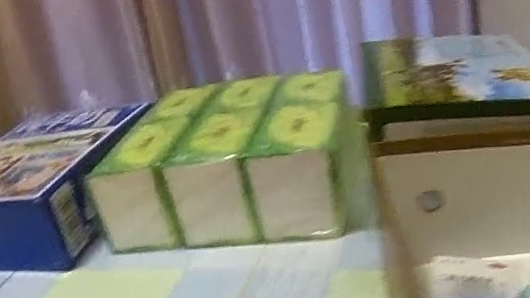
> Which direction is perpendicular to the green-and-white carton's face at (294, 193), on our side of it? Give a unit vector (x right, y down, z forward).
(-0.15, 0.39, -0.91)
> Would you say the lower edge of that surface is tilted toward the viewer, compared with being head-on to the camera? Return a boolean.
false
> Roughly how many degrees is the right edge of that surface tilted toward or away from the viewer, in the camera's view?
toward by 7°
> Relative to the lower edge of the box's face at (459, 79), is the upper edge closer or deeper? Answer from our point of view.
deeper
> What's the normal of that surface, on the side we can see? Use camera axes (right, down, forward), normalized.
(-0.19, -0.91, -0.38)
